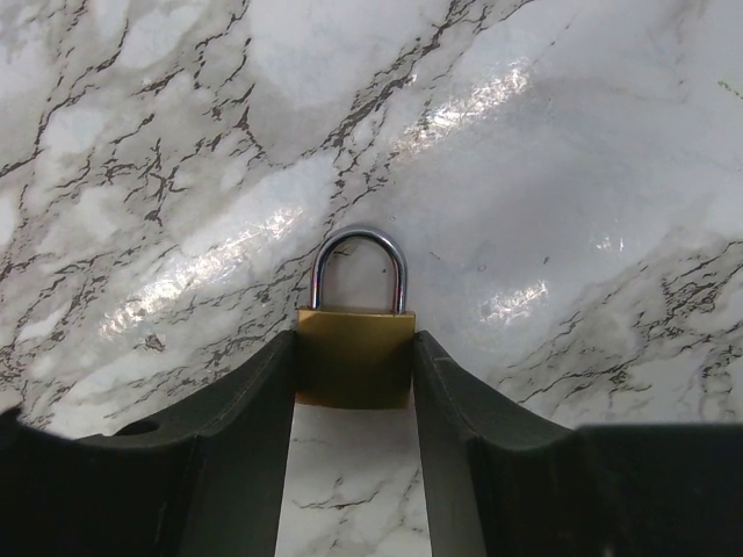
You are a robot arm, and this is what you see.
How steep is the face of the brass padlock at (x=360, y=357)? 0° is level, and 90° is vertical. 2 deg.
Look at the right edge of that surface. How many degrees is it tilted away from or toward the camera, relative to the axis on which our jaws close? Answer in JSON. {"direction": "away", "degrees": 1}
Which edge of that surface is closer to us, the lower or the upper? Upper.
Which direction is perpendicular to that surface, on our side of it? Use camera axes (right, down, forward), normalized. [0.01, 0.15, -0.99]
